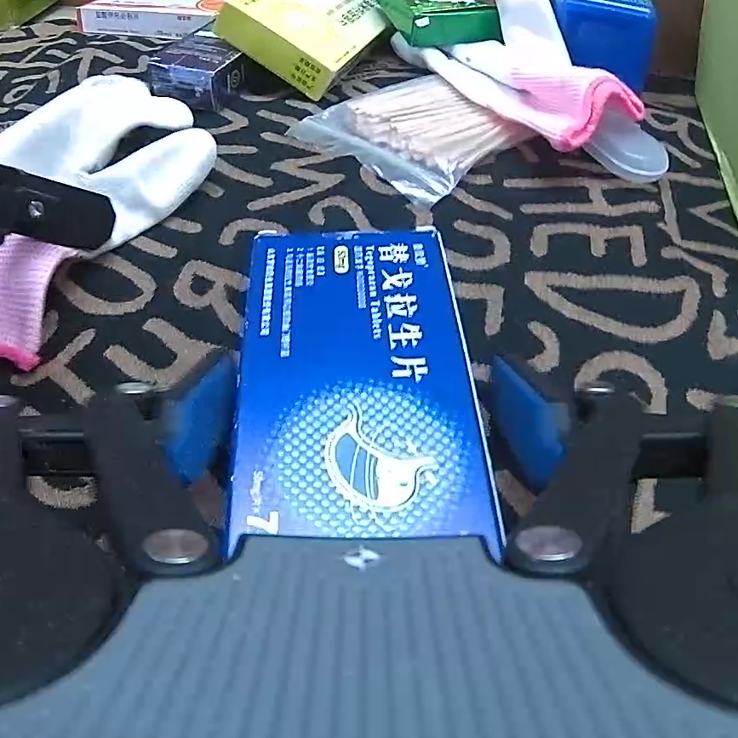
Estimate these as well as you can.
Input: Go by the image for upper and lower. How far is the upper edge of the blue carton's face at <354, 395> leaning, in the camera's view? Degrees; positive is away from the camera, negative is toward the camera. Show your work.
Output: Normal (right, down, forward): [-0.02, -0.61, -0.79]
Result: 35
